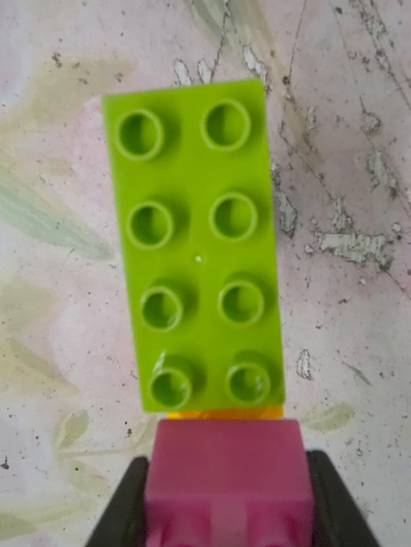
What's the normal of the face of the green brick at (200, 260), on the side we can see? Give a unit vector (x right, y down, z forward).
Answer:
(-0.06, 0.26, -0.96)
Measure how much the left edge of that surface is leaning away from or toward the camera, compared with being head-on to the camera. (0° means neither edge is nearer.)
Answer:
4 degrees away
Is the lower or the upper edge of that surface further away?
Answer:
lower
